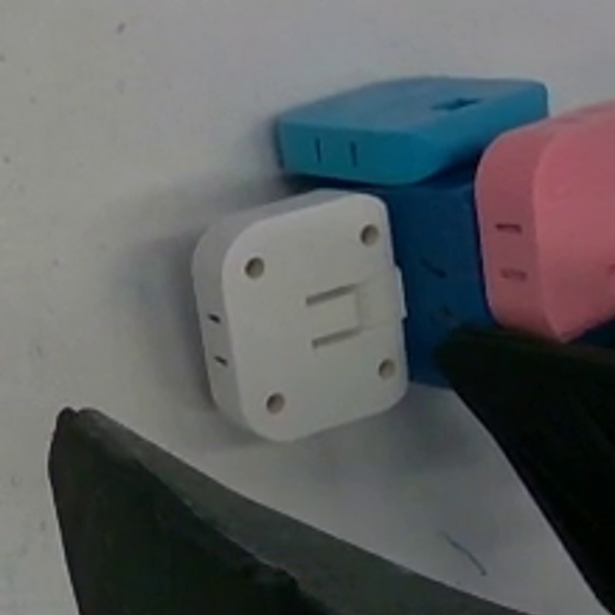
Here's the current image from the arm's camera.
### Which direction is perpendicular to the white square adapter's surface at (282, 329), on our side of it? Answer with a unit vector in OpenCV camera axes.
x=0.54, y=0.23, z=-0.81

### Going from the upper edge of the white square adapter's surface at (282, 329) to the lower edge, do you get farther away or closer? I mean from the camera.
Farther away.

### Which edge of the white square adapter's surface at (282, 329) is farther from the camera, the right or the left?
The right edge.

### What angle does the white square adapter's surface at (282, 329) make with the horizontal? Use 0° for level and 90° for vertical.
20 degrees.

